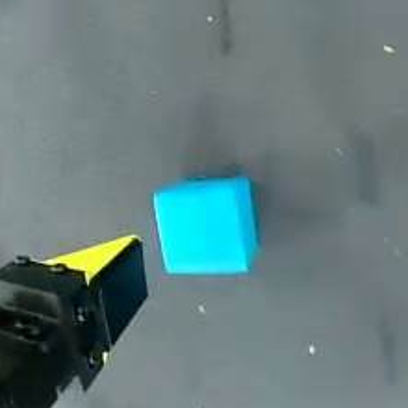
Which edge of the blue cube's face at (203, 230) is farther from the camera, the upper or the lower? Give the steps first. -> Normal (right, down, forward): (-0.26, 0.23, -0.94)
Result: Lower
